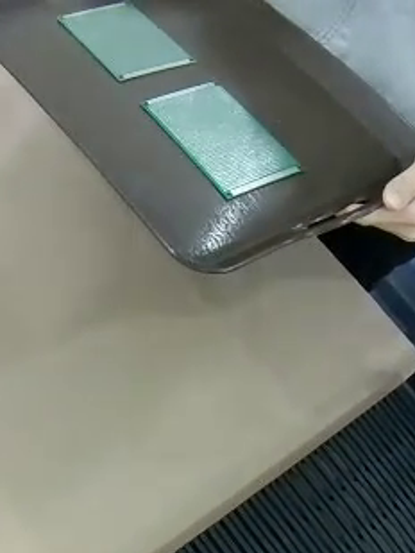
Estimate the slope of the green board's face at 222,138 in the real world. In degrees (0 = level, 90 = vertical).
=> 2 degrees
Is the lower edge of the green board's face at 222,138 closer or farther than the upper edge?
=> Closer
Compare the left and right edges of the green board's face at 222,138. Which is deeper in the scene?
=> Right
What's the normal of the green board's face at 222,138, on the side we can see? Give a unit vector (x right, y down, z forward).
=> (0.19, -0.55, -0.81)
